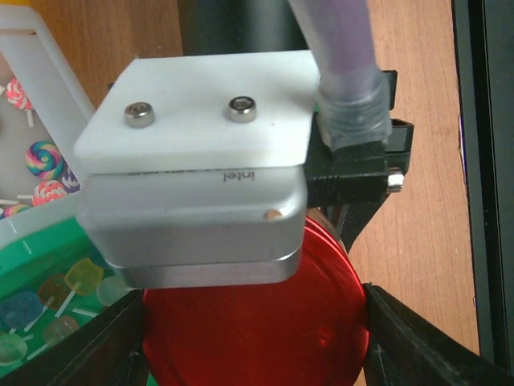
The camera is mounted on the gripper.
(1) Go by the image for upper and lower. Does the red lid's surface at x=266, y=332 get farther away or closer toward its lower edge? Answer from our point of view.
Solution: farther away
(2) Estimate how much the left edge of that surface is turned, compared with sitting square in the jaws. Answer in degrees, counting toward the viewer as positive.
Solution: -1
